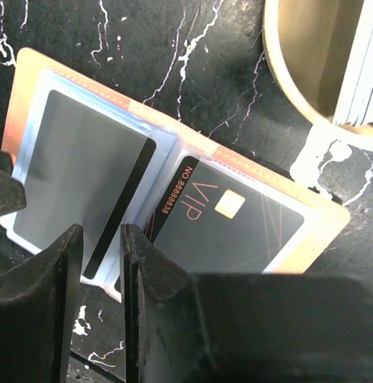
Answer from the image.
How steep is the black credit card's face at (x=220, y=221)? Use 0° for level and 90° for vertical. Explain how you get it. Normal (right, down, forward): (-0.14, 0.30, -0.94)
Up: (-0.15, 0.35, -0.93)
Result: 3 deg
